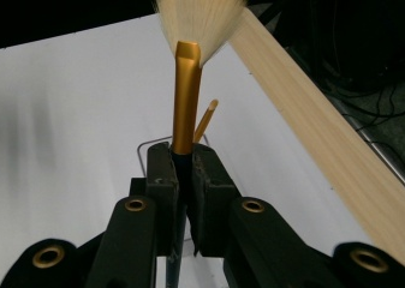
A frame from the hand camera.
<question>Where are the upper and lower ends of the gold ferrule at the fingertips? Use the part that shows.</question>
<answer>(191, 41) and (182, 153)</answer>
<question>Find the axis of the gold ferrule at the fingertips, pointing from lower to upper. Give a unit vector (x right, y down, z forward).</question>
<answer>(0.11, -0.88, -0.46)</answer>
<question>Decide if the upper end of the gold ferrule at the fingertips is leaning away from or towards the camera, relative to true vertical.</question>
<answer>away</answer>
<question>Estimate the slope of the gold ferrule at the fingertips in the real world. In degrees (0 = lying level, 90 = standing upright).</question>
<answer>59°</answer>
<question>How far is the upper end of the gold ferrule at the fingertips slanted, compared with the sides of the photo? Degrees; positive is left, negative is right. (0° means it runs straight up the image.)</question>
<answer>-5</answer>
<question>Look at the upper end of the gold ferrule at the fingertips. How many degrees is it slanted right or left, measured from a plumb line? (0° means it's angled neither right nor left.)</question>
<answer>1° left</answer>
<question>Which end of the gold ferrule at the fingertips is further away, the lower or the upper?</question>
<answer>lower</answer>
